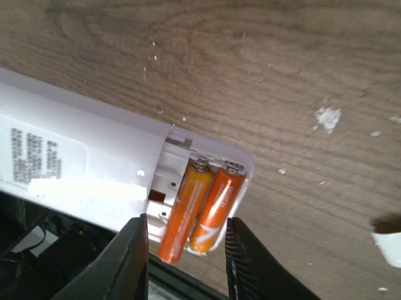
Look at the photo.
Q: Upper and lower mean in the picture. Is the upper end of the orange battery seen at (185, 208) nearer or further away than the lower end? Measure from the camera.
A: nearer
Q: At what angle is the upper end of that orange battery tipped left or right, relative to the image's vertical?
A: 21° right
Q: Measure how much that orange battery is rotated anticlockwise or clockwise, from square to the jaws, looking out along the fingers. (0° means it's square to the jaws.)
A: 19° clockwise
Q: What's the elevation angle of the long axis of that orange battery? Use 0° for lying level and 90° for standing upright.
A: 16°
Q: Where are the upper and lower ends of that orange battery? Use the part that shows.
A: (204, 159) and (165, 262)
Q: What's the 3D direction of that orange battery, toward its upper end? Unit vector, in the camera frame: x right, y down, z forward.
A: (0.33, -0.89, -0.31)
